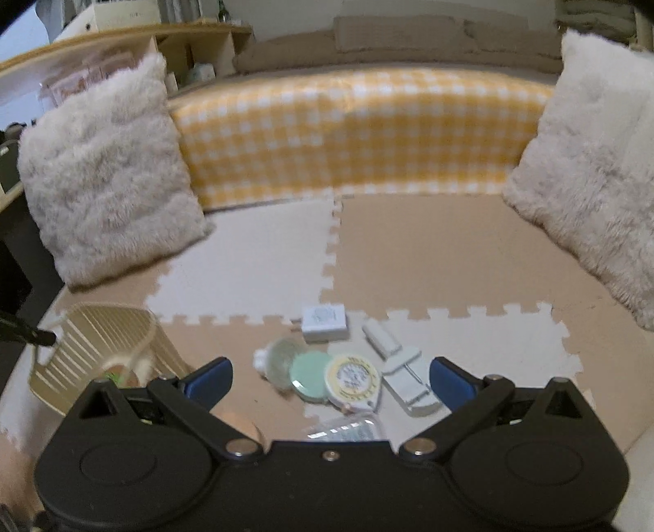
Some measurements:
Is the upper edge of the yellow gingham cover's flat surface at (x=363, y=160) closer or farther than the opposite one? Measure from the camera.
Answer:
closer
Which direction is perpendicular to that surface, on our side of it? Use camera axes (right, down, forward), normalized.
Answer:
[-0.07, 0.78, -0.63]
